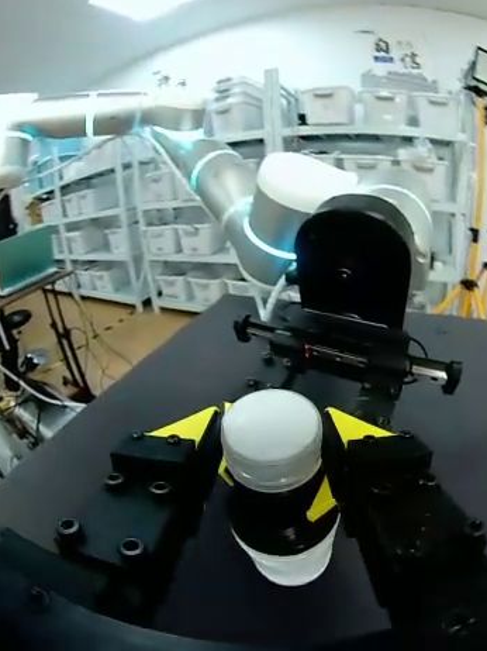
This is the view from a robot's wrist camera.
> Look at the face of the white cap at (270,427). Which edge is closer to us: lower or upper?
The lower edge.
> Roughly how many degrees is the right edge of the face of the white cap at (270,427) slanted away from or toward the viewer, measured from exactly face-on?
2° toward the viewer.
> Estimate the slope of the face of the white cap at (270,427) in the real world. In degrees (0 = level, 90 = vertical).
7°.
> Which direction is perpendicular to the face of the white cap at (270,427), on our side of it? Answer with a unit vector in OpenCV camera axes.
(-0.08, -0.83, -0.56)
